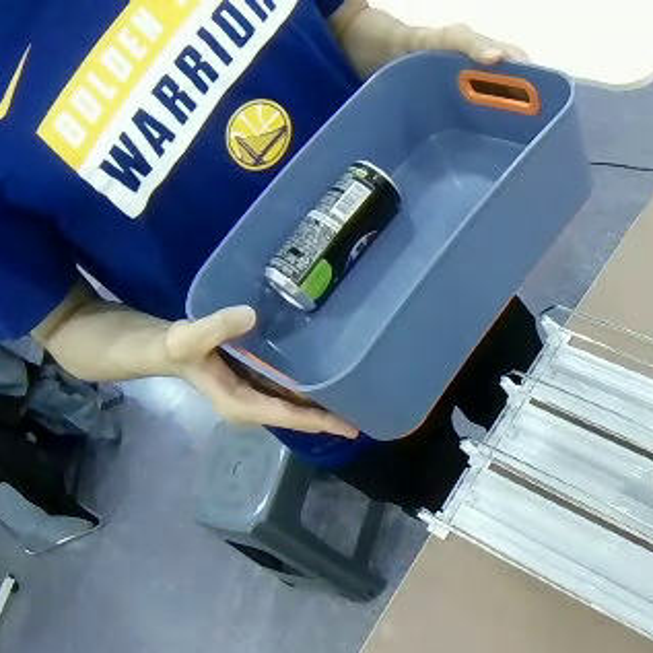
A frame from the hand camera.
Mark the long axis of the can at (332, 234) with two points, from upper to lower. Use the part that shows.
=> (386, 173) and (281, 296)
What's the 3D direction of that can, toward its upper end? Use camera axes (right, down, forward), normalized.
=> (0.61, -0.78, 0.16)
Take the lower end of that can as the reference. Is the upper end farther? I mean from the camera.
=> Yes
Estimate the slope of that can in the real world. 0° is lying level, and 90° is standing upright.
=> 2 degrees
